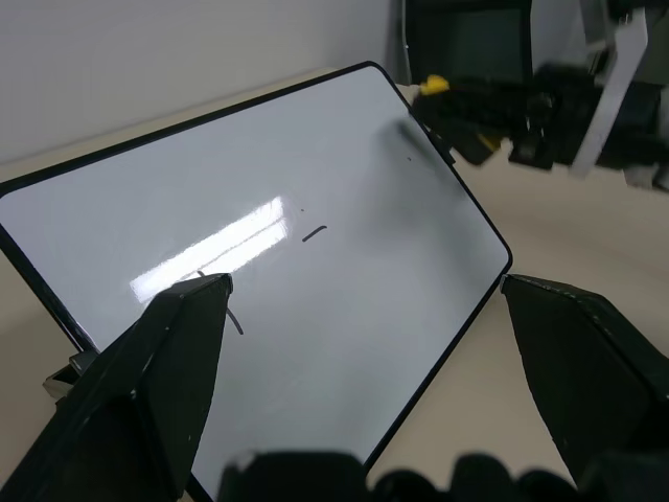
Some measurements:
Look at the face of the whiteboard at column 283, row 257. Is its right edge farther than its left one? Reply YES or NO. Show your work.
Normal (right, down, forward): x=0.51, y=-0.34, z=-0.79
Result: YES
